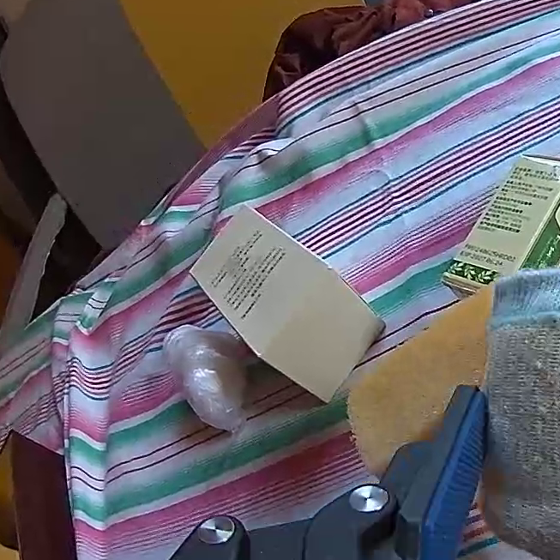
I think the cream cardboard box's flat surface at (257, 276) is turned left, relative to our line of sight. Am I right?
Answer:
yep
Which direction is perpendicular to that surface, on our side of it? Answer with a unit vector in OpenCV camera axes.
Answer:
(-0.62, -0.52, -0.59)
